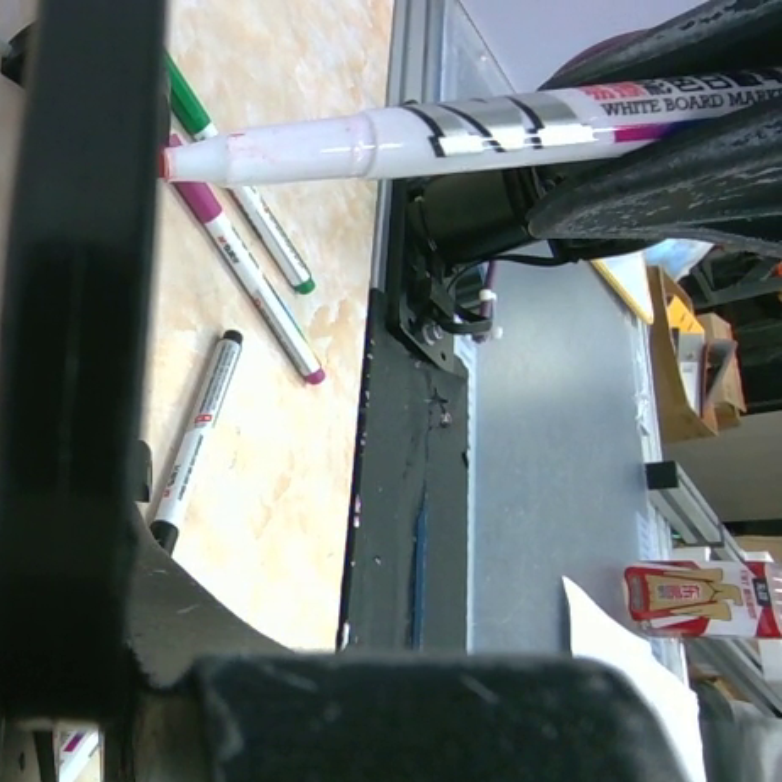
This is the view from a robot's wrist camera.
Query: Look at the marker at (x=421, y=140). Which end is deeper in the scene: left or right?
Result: right
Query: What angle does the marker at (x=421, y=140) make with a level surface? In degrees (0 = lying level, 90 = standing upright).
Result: 39°
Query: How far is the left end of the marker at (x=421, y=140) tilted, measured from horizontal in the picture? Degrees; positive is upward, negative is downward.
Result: -6
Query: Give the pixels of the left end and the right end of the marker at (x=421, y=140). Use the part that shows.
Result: (x=160, y=165) and (x=779, y=103)
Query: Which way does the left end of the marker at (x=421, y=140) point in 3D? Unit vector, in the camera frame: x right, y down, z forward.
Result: x=-0.90, y=0.11, z=-0.42
